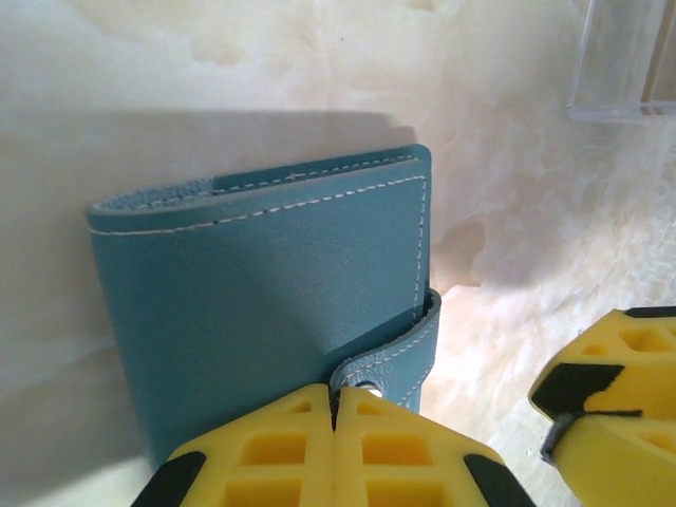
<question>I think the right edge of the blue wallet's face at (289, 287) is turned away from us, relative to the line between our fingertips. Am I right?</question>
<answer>Yes</answer>
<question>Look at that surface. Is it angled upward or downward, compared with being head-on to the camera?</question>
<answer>Down</answer>
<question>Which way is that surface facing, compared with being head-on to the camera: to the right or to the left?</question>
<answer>Right</answer>
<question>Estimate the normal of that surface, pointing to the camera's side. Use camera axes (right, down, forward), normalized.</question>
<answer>(0.61, 0.24, -0.76)</answer>
